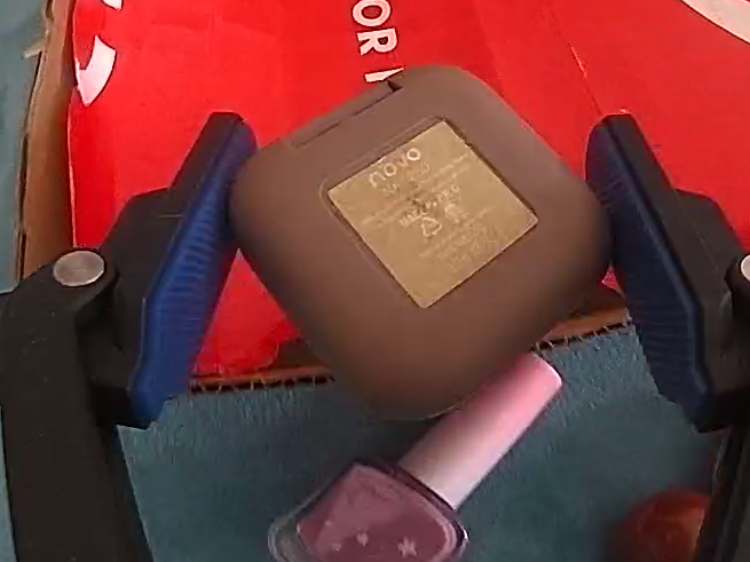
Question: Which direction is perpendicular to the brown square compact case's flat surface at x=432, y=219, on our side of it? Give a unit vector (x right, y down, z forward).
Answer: [0.05, -0.28, -0.96]

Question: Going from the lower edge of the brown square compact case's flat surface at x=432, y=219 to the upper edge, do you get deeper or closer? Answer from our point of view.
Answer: deeper

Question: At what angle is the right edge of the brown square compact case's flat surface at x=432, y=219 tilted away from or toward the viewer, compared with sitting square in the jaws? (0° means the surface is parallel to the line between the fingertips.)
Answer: away from the viewer by 5 deg

